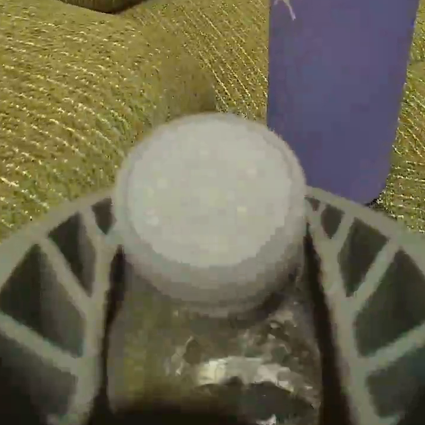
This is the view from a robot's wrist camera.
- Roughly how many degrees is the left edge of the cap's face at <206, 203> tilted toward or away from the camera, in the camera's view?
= 1 degree away from the camera
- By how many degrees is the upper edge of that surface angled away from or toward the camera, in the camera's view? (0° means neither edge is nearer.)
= 19 degrees away from the camera
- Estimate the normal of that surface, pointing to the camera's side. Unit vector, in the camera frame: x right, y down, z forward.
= (0.00, -0.31, -0.95)
